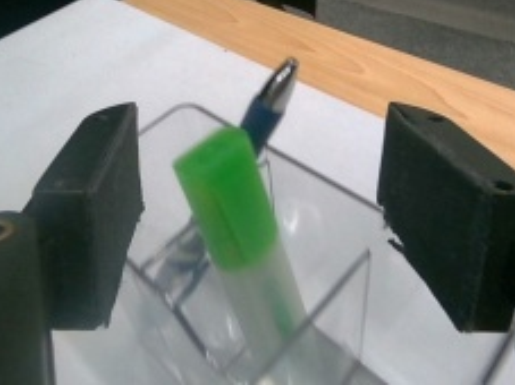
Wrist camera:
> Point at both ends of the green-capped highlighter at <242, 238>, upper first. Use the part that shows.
<204, 134> and <284, 354>
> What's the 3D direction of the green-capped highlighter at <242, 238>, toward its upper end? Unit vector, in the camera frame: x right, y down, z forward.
x=-0.26, y=-0.79, z=-0.56
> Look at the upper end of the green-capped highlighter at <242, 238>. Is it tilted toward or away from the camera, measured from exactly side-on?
Toward the camera.
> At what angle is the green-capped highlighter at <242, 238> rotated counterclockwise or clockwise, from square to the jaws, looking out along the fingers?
Counterclockwise by 18 deg.
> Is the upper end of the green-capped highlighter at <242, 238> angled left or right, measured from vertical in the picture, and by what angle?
Left by 20 deg.
